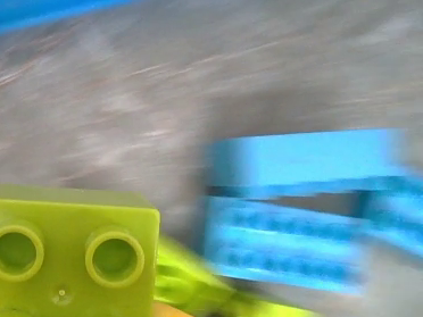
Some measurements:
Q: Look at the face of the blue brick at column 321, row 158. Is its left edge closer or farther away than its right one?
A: Closer
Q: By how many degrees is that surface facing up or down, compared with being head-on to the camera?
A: Up by 4 degrees
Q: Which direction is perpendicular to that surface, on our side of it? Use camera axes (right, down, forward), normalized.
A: x=0.44, y=-0.06, z=-0.89
